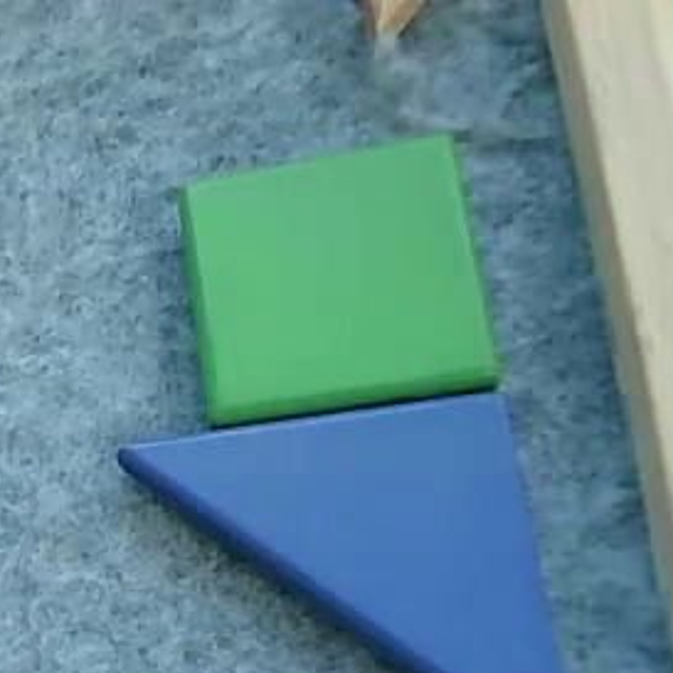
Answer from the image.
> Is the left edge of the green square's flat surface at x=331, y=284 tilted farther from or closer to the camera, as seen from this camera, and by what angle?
closer by 2°
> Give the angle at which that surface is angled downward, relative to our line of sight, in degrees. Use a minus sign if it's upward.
-26
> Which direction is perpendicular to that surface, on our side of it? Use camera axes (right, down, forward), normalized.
(0.04, -0.40, -0.92)
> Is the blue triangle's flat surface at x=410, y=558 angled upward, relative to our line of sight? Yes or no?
yes
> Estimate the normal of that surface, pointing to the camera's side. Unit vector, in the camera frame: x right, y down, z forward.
(0.04, -0.40, -0.91)
